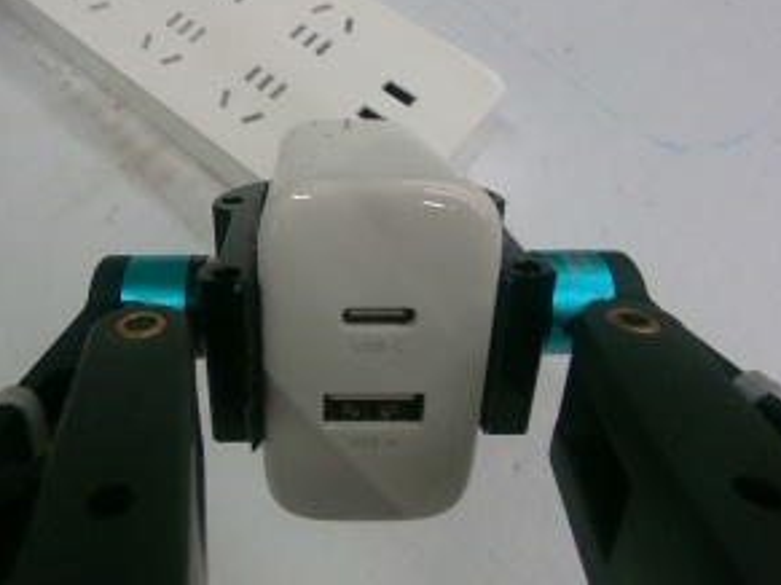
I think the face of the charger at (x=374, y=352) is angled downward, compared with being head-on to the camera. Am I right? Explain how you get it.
Normal (right, down, forward): x=0.09, y=0.36, z=-0.93
Result: yes
